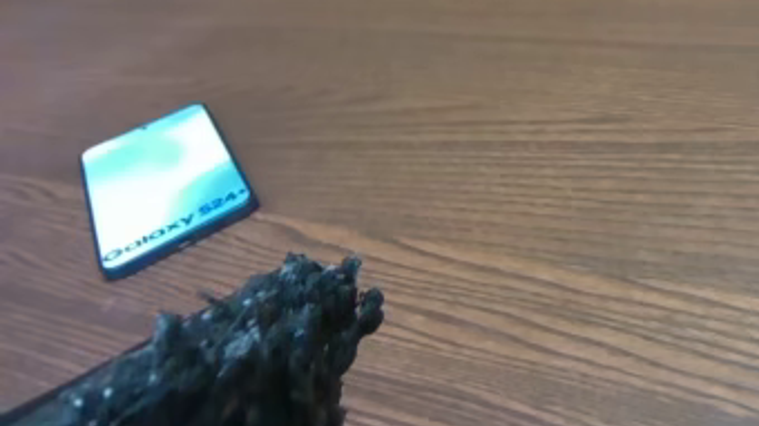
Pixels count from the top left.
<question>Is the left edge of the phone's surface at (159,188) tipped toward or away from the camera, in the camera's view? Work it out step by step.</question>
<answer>Normal (right, down, forward): (-0.37, -0.72, -0.59)
Result: away from the camera</answer>
